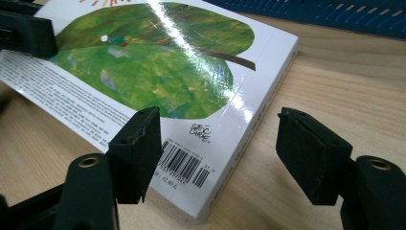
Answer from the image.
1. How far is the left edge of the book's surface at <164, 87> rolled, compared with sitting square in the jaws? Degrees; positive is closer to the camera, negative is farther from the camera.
-7
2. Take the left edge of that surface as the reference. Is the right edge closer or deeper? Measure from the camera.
Closer
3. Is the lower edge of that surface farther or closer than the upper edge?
Closer
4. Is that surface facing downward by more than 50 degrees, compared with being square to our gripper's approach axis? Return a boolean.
False
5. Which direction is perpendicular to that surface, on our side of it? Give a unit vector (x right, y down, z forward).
[-0.11, -0.36, -0.93]
